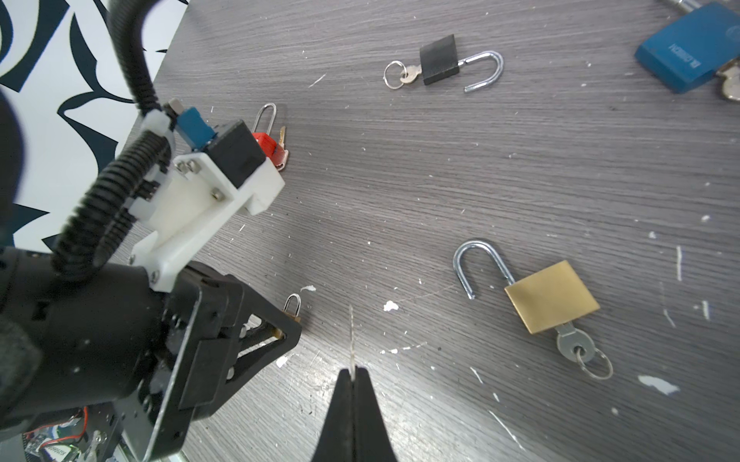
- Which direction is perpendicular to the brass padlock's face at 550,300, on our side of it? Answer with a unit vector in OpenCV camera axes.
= [-0.42, -0.27, -0.87]
